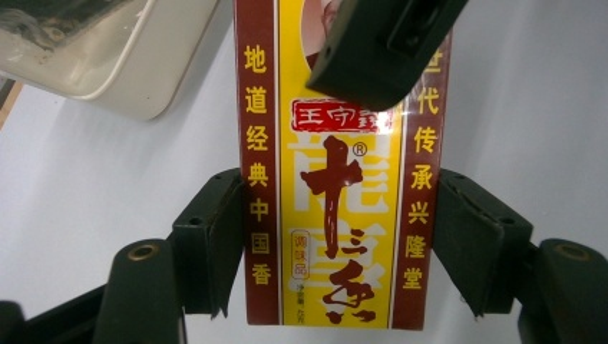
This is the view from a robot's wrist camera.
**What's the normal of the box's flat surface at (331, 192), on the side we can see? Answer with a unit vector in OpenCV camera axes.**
x=-0.06, y=0.18, z=-0.98

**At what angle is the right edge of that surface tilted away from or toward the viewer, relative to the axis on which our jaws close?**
Toward the viewer by 4°.

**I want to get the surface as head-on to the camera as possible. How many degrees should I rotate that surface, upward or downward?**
Turn it upward by 14°.

